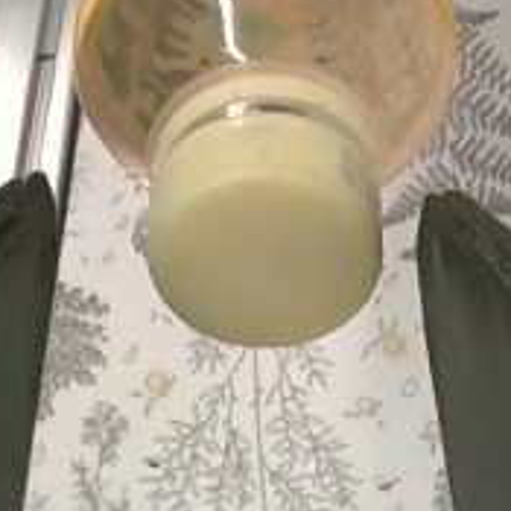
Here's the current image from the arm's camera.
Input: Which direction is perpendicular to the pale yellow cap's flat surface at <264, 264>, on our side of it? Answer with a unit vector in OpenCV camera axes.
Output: [0.04, 0.62, -0.78]
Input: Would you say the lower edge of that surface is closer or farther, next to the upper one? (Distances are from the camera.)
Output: Farther.
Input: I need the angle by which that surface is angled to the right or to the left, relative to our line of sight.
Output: To the right by 3 degrees.
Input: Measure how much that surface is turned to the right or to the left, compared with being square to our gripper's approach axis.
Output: To the right by 2 degrees.
